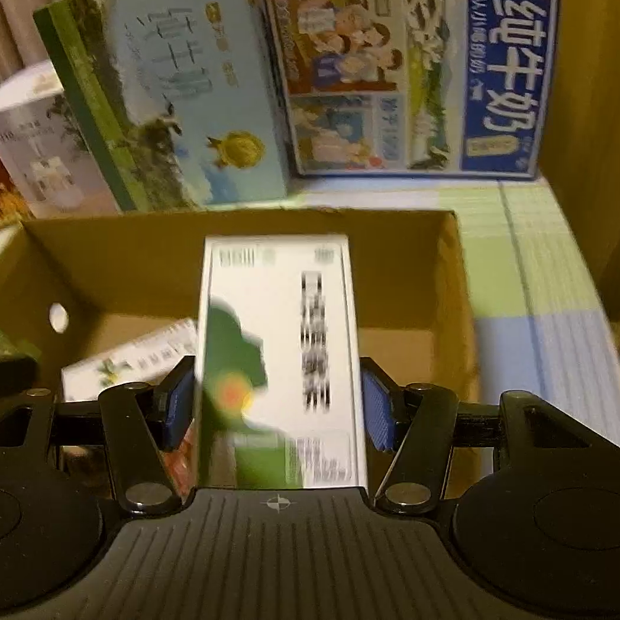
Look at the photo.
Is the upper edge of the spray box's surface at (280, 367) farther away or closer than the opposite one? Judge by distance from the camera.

Farther away.

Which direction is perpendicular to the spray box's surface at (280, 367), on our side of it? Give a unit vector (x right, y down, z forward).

x=0.05, y=-0.45, z=-0.89

